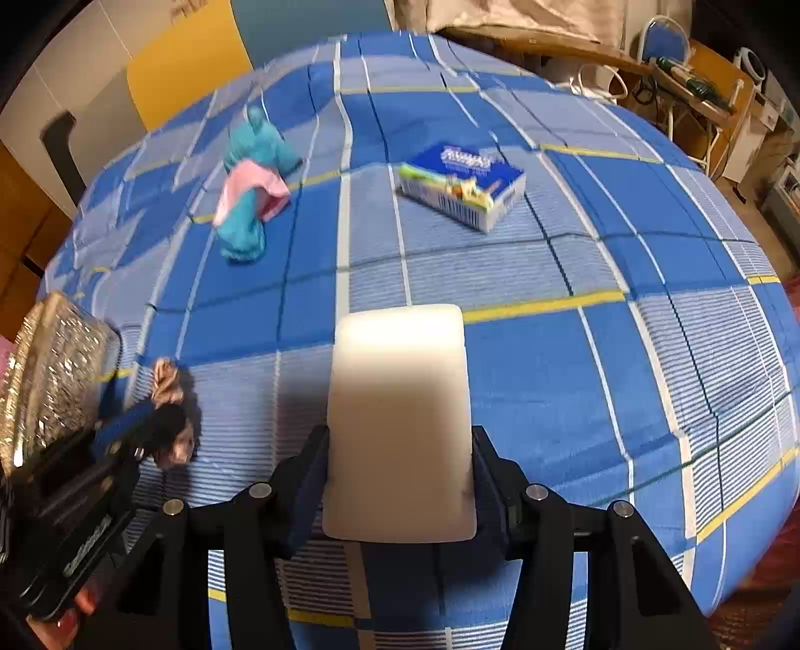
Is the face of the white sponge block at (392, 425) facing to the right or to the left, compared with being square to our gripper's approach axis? Left.
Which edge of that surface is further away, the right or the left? Left.
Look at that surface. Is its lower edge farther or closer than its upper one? Closer.
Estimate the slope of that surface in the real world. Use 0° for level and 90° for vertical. 0 deg.
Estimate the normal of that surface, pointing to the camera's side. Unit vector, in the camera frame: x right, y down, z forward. x=-0.15, y=-0.47, z=-0.87
